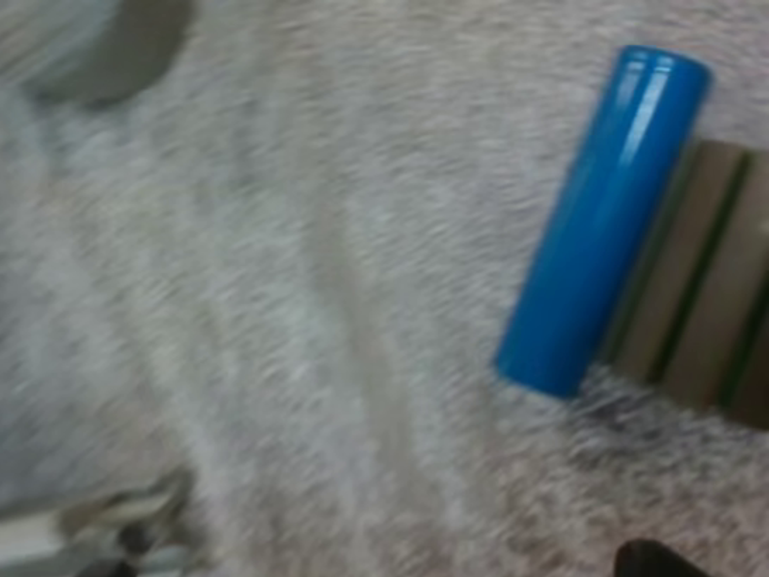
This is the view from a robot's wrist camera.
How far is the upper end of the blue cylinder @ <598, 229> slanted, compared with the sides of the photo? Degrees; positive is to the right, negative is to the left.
22
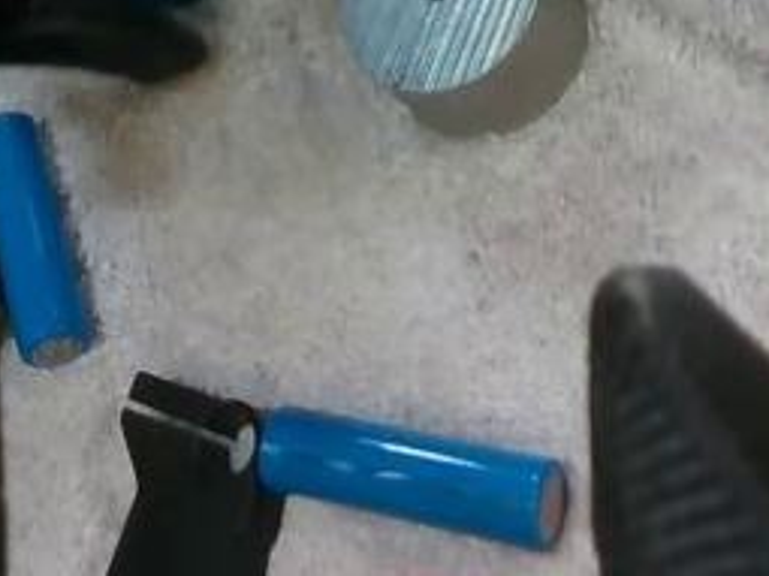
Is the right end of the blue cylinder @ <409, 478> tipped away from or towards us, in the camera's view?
towards
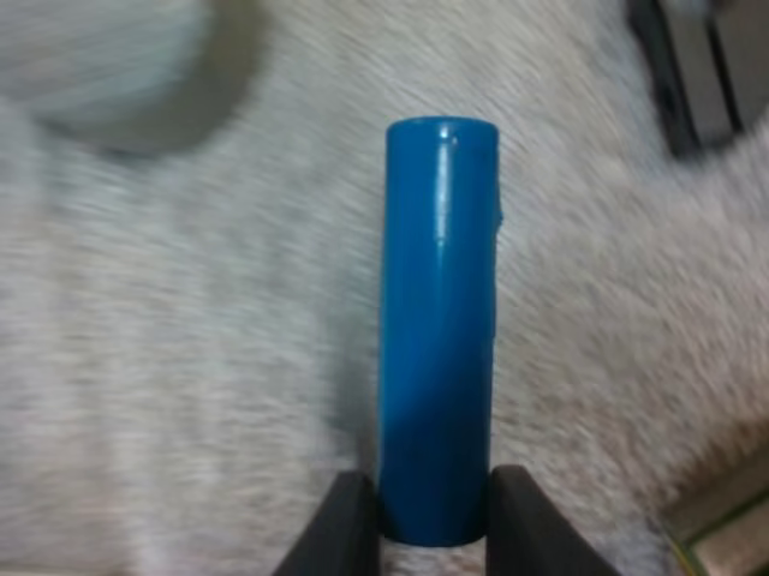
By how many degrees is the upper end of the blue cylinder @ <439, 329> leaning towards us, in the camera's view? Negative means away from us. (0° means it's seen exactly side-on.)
5
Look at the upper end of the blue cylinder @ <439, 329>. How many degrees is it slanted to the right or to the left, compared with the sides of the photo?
right by 2 degrees
